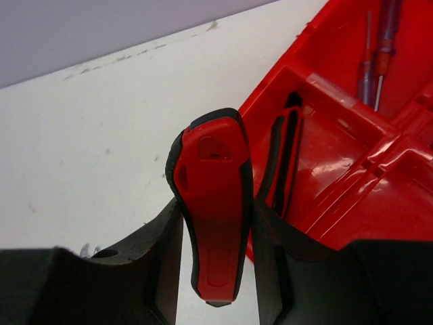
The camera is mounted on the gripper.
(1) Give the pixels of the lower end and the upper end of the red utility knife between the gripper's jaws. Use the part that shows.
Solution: [219, 306] and [209, 109]
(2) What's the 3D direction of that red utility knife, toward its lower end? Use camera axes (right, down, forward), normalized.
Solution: x=0.03, y=0.80, z=0.60
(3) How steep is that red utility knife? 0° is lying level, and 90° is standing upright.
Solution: 43°
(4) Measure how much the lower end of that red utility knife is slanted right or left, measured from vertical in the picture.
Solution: 3° right
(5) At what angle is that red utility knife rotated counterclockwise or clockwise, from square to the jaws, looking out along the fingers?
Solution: 1° counterclockwise
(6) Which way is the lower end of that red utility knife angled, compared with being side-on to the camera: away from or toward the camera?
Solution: Away
